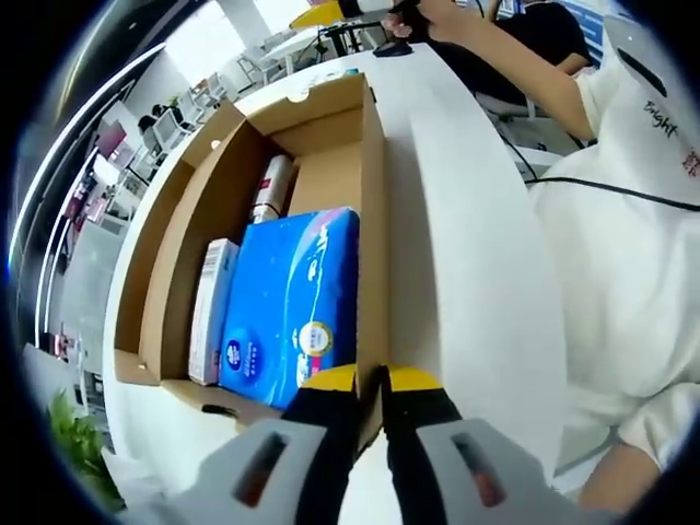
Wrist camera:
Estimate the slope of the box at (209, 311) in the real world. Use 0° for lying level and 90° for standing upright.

1°.

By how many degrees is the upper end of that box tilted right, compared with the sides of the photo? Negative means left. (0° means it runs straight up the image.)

11

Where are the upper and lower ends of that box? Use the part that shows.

(228, 239) and (201, 384)

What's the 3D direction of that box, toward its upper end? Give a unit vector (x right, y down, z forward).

(0.10, -0.92, 0.38)

